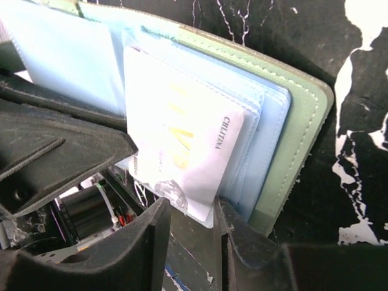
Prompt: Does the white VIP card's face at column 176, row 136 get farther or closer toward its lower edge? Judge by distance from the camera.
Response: Farther

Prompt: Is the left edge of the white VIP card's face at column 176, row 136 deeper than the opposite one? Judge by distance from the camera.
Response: Yep

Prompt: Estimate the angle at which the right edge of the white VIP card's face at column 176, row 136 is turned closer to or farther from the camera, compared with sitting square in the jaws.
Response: 37° closer to the camera

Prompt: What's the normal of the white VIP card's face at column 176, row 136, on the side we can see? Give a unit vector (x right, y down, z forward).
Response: (-0.61, 0.46, -0.64)

